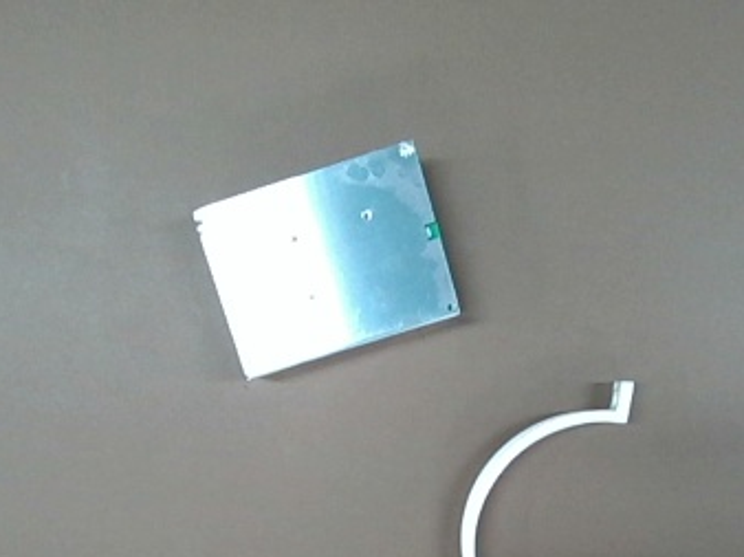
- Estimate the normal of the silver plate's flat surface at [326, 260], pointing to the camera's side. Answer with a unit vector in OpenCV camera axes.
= (-0.05, -0.07, -1.00)
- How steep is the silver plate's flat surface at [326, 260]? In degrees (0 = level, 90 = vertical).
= 1°
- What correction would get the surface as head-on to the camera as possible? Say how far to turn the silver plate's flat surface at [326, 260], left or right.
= turn it right by 6°
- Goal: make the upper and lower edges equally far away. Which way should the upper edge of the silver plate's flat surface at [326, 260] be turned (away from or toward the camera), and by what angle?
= turn it toward the camera by 5°
